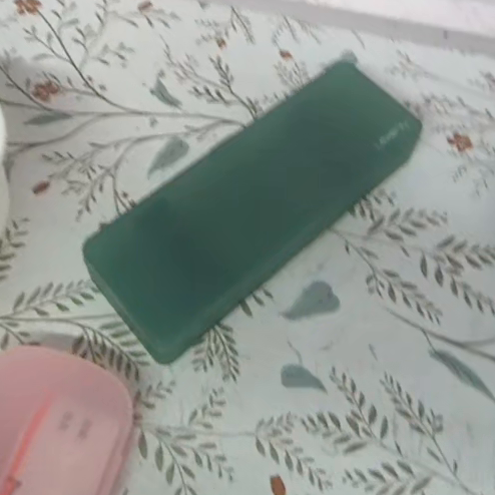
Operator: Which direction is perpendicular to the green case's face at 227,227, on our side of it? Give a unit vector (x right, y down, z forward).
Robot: x=0.08, y=-0.44, z=-0.89
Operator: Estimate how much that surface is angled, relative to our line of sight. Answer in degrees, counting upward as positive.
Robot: 28
